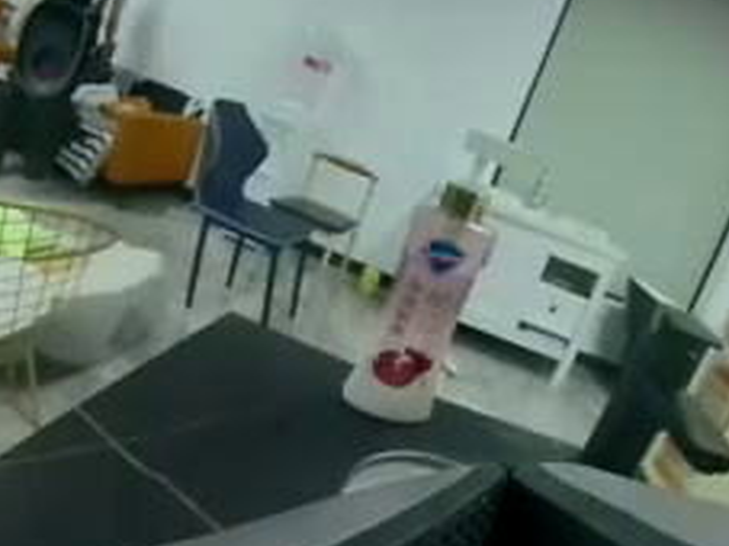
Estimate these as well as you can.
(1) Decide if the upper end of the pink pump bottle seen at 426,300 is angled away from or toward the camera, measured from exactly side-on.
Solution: toward
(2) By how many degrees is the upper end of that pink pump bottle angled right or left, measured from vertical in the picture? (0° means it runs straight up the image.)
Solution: right by 20 degrees
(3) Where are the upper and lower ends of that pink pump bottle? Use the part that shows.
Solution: 469,186 and 383,419
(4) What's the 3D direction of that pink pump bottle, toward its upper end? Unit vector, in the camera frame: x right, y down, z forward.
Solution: [0.31, -0.91, -0.26]
